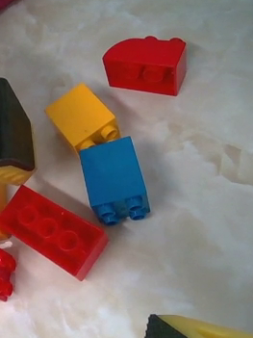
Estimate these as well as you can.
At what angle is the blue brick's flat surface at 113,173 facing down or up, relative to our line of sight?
up by 24°
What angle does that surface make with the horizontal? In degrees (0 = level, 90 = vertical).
1°
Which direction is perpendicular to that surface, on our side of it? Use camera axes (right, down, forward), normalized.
x=-0.13, y=-0.42, z=-0.90
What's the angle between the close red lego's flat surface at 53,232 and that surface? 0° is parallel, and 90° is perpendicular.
2°
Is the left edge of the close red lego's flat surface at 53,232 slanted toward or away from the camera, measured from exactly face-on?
away
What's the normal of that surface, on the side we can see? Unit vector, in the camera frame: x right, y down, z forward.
x=-0.16, y=-0.39, z=-0.91
